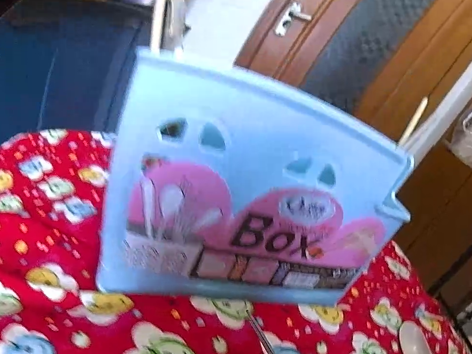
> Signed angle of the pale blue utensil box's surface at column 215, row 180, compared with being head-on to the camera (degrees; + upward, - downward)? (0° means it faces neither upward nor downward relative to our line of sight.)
-24
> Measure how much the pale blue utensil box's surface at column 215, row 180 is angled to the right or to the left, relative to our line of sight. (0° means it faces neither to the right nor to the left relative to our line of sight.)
right by 2°
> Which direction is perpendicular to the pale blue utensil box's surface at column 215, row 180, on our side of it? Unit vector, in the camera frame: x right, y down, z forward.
[0.09, 0.40, -0.91]
